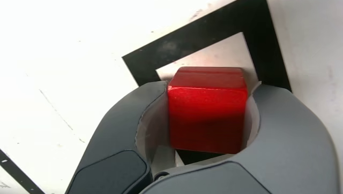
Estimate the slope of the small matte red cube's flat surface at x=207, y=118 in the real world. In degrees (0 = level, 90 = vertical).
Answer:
5 degrees
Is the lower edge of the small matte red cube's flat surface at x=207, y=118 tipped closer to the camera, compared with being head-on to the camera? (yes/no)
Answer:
no
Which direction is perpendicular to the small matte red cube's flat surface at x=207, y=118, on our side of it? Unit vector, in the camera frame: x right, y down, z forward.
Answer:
x=-0.19, y=0.35, z=-0.92
